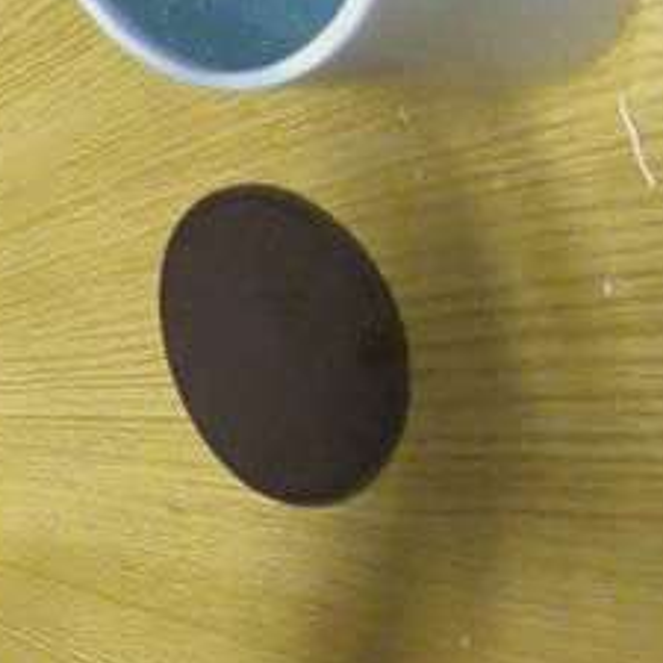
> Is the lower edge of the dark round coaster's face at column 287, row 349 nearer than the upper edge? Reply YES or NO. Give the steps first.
Normal (right, down, forward): x=-0.63, y=0.23, z=-0.75
Result: NO
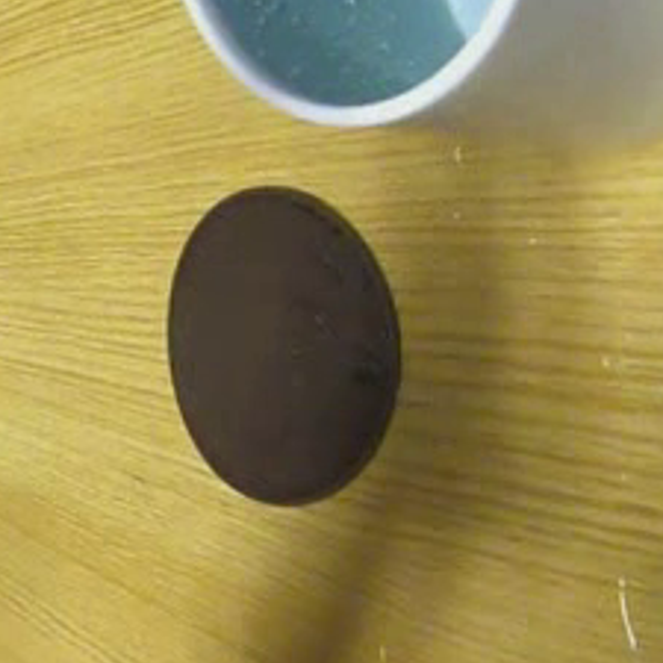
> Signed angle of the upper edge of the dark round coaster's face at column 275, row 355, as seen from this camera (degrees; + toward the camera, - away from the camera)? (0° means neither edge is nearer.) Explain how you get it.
Normal (right, down, forward): x=-0.65, y=0.10, z=-0.76
Result: 9
